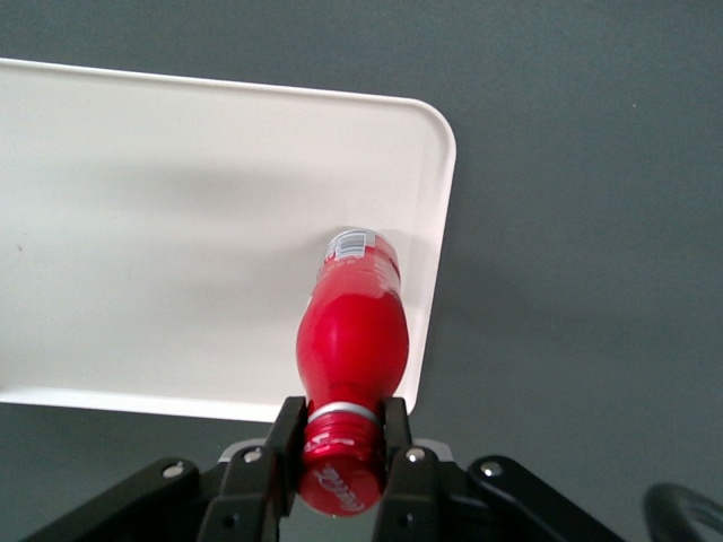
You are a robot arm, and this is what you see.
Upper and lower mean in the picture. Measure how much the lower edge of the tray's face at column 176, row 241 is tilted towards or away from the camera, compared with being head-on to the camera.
20° away
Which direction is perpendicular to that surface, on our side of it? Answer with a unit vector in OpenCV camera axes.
x=0.00, y=0.38, z=-0.93
